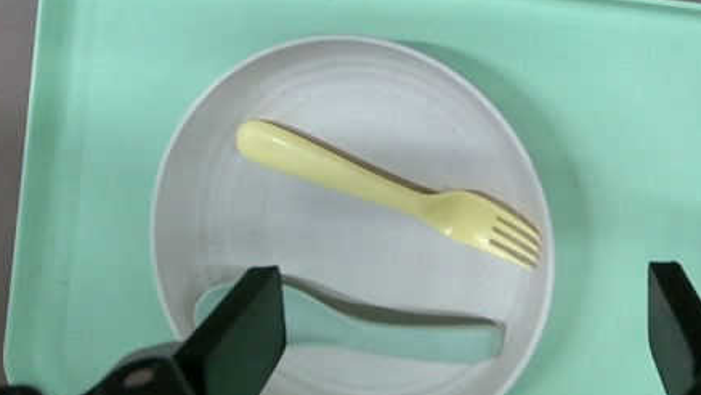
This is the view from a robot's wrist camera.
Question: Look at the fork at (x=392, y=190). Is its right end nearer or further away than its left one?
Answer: nearer

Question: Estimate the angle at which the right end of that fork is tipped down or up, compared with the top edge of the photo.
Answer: down by 20°

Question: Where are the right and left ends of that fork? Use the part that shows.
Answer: (x=542, y=245) and (x=236, y=132)

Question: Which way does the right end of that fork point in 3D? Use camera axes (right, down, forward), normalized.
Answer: [0.90, 0.36, -0.26]

